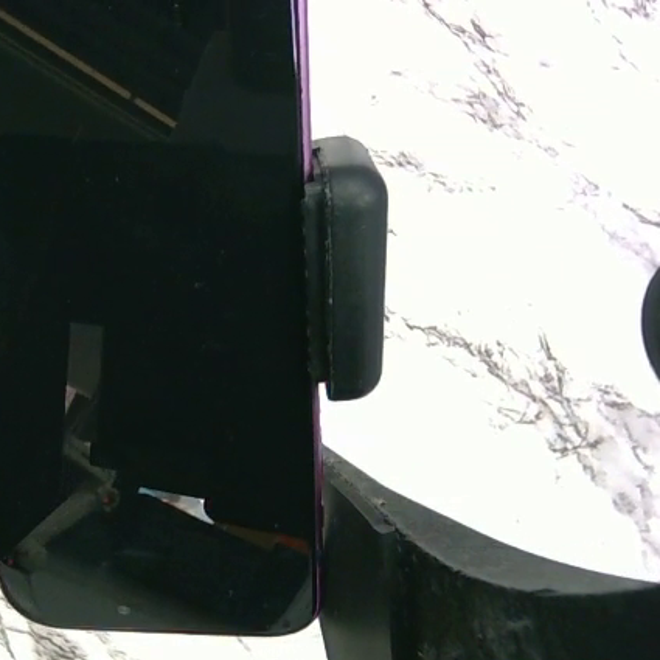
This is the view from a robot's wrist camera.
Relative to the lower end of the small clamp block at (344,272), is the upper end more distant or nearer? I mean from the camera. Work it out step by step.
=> Ends: upper (345,136); lower (342,399)
Axis, lower to upper (right, down, forward): [0.00, -0.93, -0.36]
Result: Nearer.
